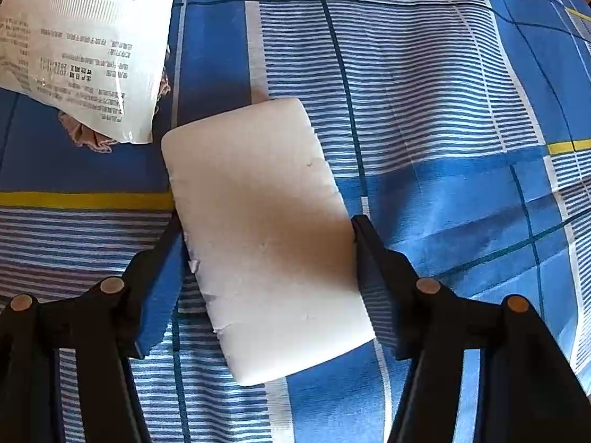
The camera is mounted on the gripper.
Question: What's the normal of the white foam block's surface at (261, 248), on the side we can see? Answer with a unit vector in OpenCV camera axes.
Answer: (0.10, -0.12, -0.99)

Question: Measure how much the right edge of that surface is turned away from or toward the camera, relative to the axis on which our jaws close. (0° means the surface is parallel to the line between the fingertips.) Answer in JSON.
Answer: {"direction": "away", "degrees": 1}

